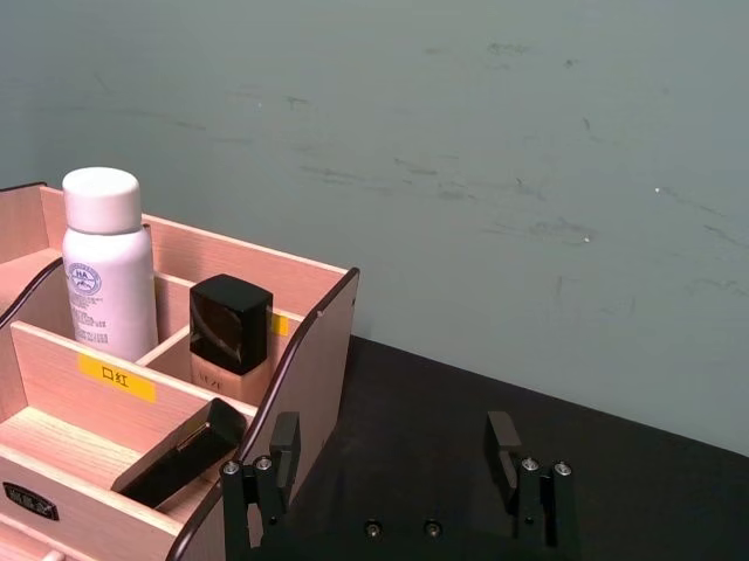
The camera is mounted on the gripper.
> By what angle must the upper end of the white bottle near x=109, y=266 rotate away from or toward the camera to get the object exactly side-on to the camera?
Turn it 17 degrees away from the camera
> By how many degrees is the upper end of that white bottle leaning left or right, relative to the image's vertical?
8 degrees left
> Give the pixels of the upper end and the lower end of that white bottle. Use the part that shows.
x=96, y=167 and x=123, y=362
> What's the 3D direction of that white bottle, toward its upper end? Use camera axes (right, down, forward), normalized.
(0.06, -0.94, -0.33)
